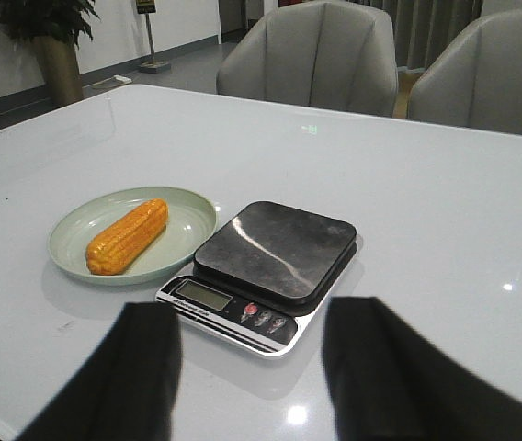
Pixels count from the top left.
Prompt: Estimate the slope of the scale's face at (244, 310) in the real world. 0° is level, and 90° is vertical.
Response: 7 degrees

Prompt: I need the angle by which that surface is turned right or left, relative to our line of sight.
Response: 8 degrees left

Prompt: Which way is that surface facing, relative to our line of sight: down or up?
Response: Up

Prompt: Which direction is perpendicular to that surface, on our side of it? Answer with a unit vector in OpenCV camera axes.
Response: x=-0.09, y=-0.79, z=-0.61

